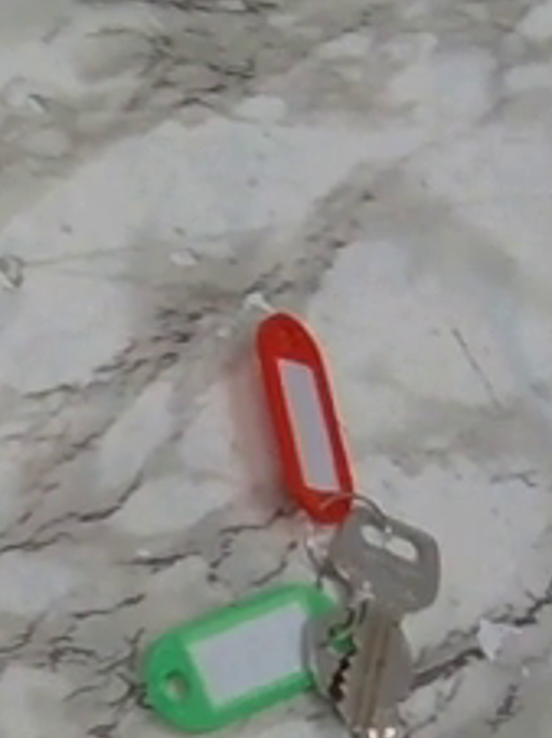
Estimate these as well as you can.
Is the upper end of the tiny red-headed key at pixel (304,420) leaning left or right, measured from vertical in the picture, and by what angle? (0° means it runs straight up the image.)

left by 14°

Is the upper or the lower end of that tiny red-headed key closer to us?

the lower end

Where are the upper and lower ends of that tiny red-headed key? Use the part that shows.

(277,313) and (331,525)

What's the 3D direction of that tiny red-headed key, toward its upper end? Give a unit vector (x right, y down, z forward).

[-0.26, -0.91, 0.33]

